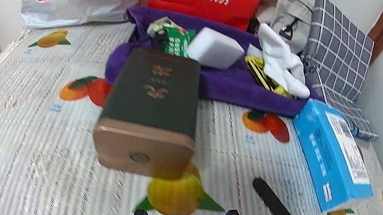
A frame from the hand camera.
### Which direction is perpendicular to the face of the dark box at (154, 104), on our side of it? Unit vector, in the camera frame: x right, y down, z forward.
(0.26, -0.67, -0.69)

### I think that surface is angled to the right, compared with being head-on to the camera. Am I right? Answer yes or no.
Yes

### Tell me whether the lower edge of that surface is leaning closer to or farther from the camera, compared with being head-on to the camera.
Closer

